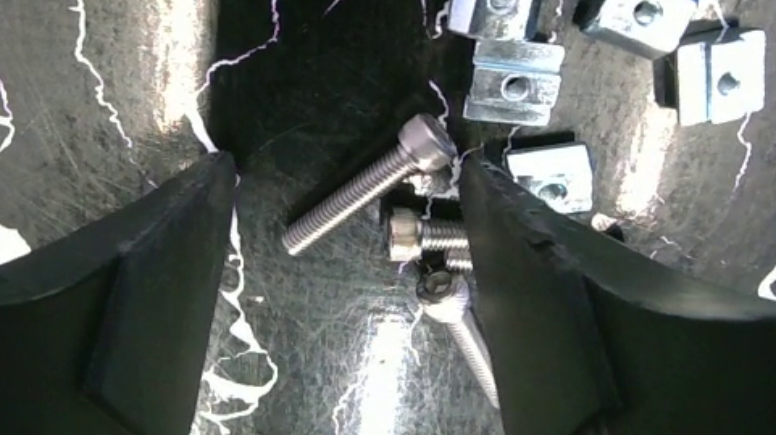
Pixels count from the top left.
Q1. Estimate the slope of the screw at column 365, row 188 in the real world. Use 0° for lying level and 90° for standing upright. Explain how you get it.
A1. Ends: right column 444, row 130; left column 284, row 247
Axis, left to right (right, down, forward): [0.75, -0.51, -0.42]
Up: [0.06, 0.54, -0.84]
Result: 7°

